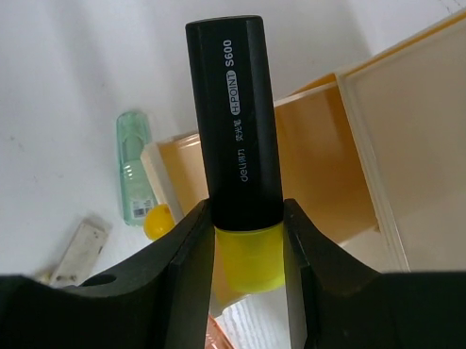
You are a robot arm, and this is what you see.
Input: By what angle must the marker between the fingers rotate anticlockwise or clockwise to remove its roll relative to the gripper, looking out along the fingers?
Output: turn it clockwise by 7°
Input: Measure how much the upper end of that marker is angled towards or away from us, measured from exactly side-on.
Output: towards us by 23°
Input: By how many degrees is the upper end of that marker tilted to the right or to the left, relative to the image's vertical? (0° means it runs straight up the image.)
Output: to the left by 9°
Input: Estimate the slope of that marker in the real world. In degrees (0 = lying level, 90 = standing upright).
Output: 21°
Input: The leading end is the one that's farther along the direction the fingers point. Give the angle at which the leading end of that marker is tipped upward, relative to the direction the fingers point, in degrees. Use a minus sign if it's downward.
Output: 62
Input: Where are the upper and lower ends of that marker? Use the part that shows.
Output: (215, 18) and (258, 292)
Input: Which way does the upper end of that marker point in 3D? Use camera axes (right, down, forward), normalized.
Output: [-0.15, -0.91, -0.39]
